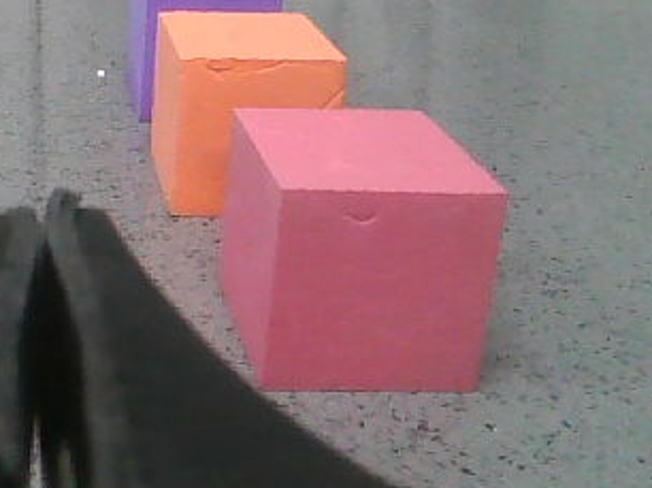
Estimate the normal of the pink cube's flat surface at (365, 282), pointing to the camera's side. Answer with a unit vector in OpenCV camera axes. [0.25, 0.45, -0.86]
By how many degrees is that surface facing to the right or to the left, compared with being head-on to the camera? 19 degrees right
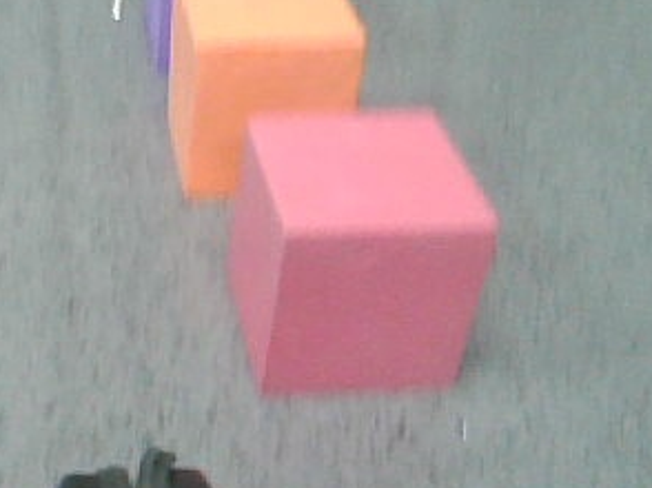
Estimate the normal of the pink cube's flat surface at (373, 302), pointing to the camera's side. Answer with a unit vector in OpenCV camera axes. [0.20, 0.57, -0.80]
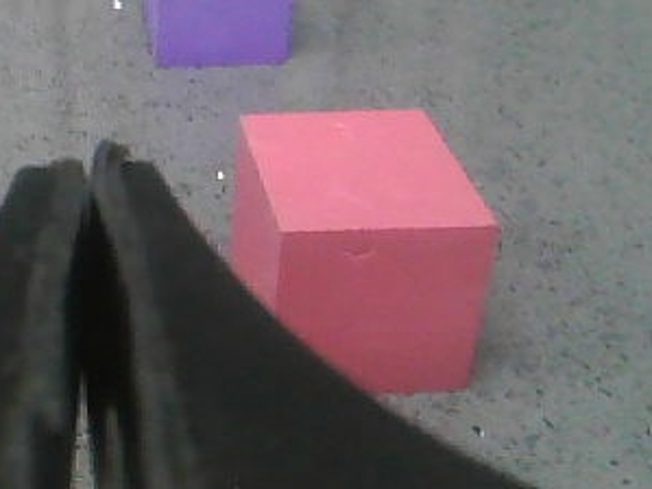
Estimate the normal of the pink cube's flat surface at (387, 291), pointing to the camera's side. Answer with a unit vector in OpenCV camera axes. [0.21, 0.62, -0.76]
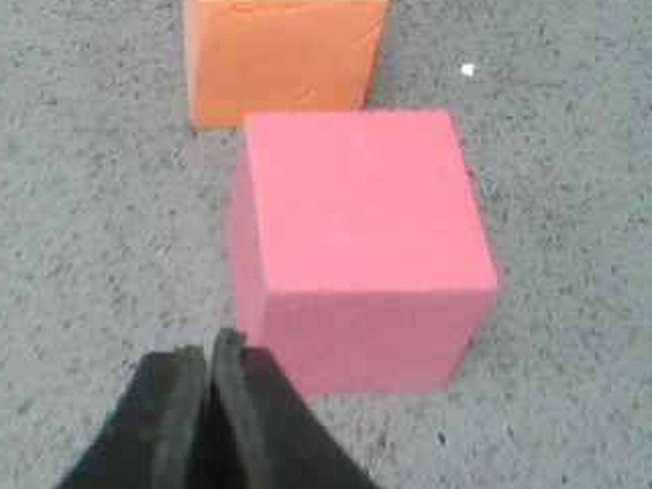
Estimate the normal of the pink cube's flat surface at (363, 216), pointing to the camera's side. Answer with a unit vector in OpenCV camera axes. [0.14, -0.55, -0.82]
